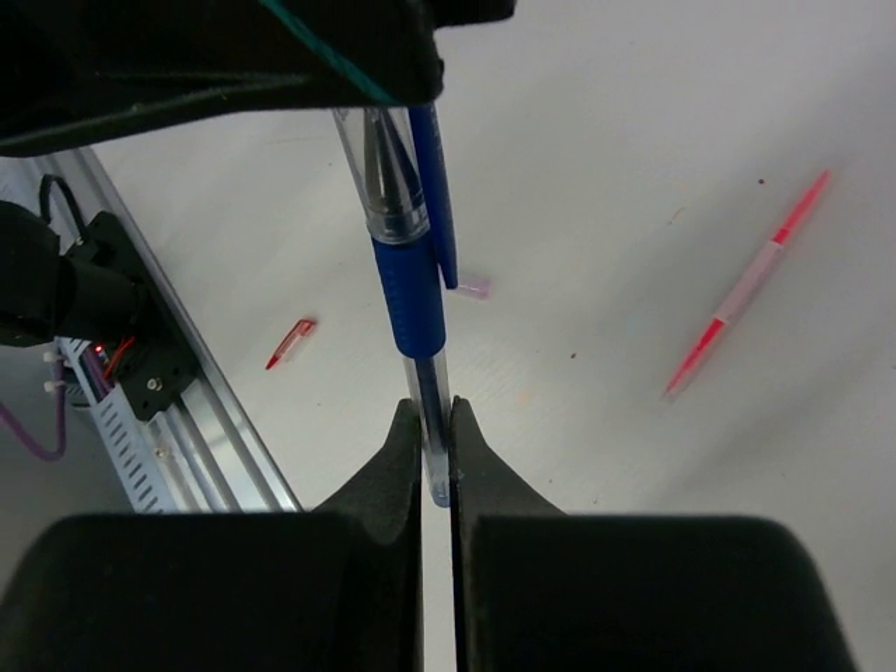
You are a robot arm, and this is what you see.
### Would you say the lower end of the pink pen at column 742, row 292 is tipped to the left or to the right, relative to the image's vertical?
Left.

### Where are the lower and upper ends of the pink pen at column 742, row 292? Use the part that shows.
column 667, row 396 and column 830, row 171

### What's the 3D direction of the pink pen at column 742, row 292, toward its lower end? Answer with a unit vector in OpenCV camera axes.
[-0.55, 0.83, 0.10]

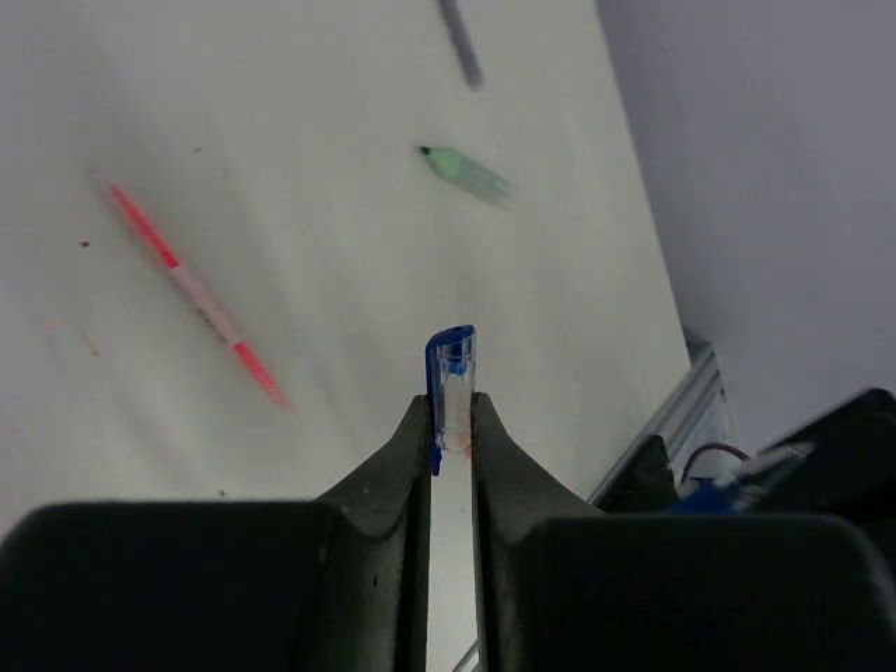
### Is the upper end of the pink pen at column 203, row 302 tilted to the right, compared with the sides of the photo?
No.

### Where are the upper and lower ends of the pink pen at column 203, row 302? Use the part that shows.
column 108, row 183 and column 287, row 406

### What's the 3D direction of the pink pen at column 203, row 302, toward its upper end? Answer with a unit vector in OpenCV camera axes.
[-0.48, -0.79, -0.38]

